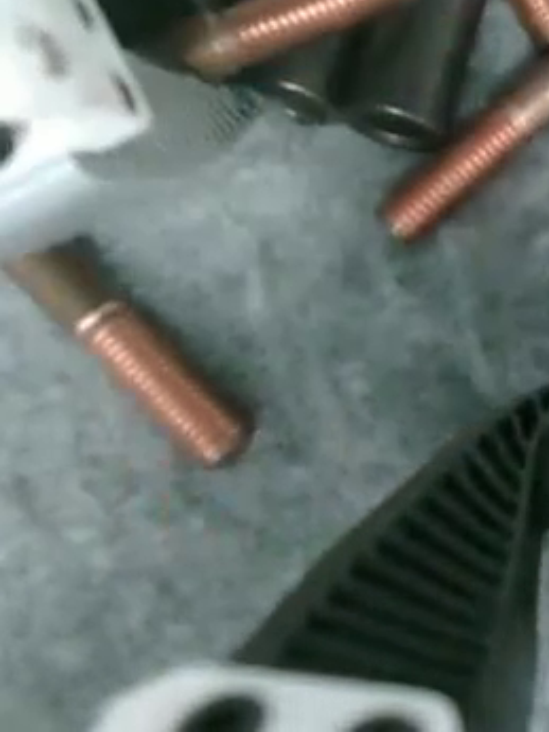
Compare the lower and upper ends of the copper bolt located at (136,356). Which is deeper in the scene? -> the upper end
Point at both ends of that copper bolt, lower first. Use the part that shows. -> (233,458) and (33,247)
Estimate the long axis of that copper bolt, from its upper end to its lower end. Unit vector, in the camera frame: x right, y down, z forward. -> x=0.64, y=0.72, z=-0.27
